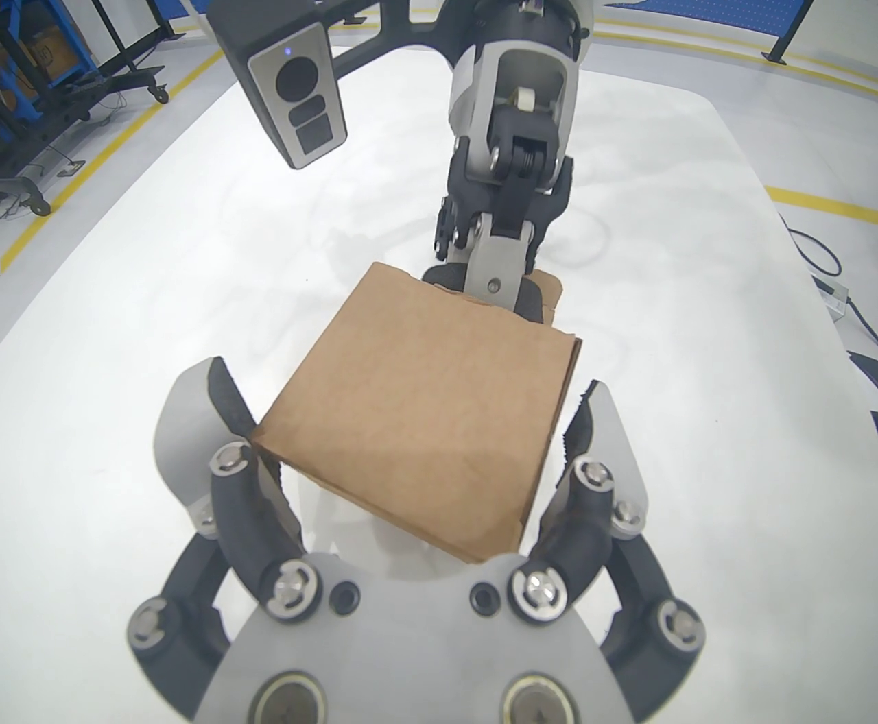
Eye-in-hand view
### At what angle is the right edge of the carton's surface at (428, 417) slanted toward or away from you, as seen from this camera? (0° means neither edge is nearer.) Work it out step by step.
Normal (right, down, forward): (0.06, -0.47, -0.88)
Result: 2 deg away

